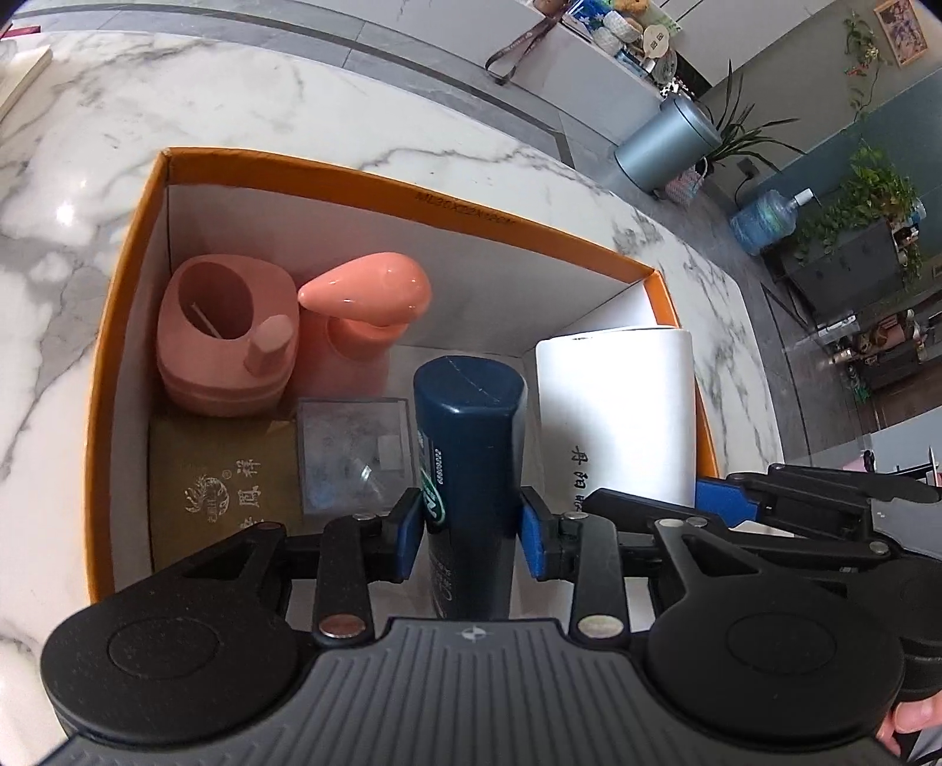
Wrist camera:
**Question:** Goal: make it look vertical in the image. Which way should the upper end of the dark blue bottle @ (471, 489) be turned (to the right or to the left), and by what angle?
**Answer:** turn it right by 1°

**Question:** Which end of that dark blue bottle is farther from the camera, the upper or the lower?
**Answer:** lower

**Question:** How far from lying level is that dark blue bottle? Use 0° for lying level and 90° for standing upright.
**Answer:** 38°

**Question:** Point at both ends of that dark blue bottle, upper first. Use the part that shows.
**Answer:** (467, 356) and (474, 621)

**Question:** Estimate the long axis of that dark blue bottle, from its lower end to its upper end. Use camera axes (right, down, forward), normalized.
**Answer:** [-0.02, -0.92, -0.39]

